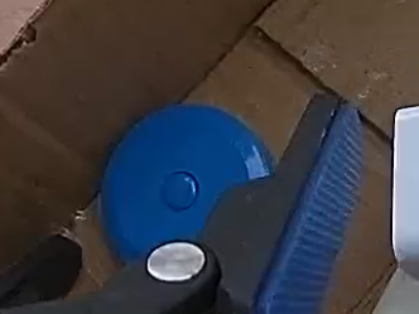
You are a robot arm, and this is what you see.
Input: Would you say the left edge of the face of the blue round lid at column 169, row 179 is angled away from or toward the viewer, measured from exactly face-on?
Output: Away.
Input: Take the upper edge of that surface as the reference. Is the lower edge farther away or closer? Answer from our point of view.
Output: Closer.
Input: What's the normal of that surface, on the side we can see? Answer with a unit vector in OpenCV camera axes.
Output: x=-0.36, y=-0.29, z=-0.89
